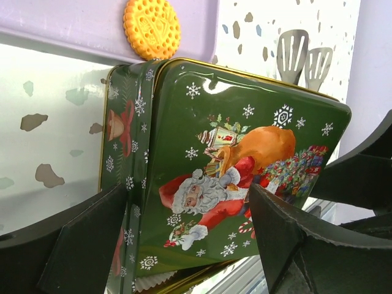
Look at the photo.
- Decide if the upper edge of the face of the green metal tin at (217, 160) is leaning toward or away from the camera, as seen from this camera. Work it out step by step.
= Normal (right, down, forward): x=0.38, y=0.44, z=-0.82
Result: Toward the camera
